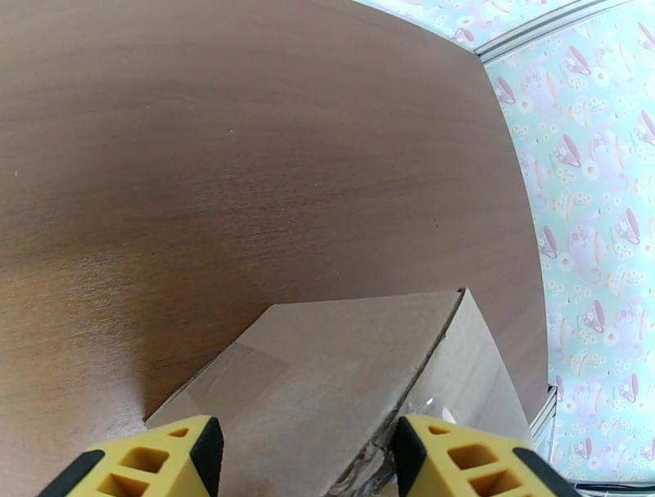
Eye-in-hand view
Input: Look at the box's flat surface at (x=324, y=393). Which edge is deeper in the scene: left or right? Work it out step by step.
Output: Normal (right, down, forward): (-0.56, -0.79, -0.23)
Result: left
